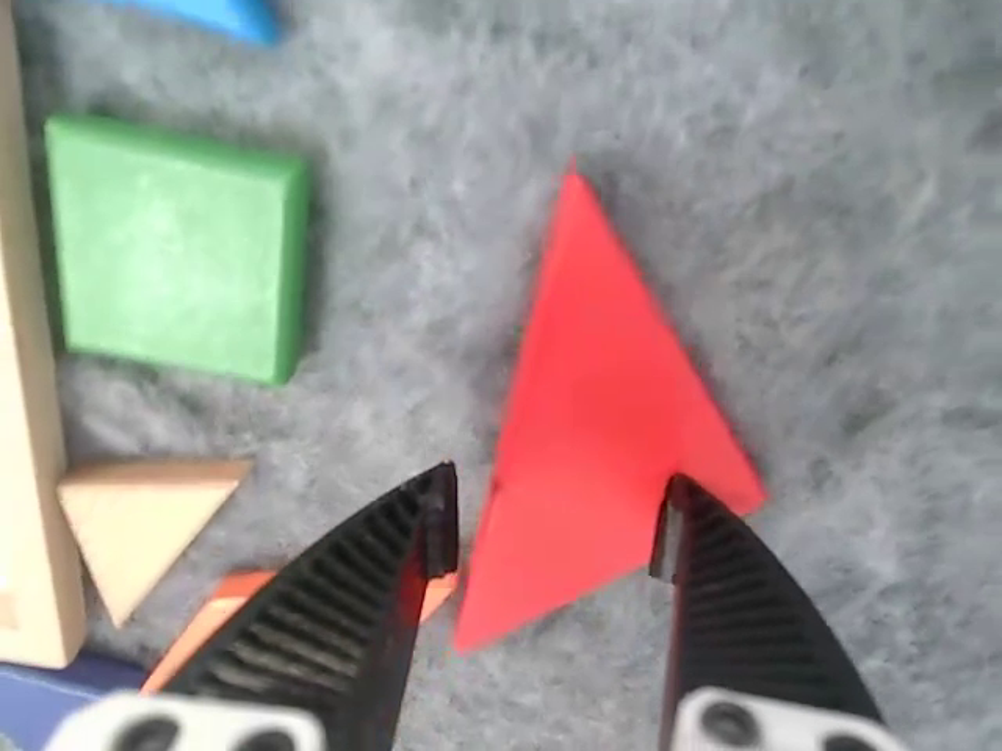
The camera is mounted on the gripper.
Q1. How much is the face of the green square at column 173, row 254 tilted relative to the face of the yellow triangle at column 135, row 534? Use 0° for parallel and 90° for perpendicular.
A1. 8 degrees

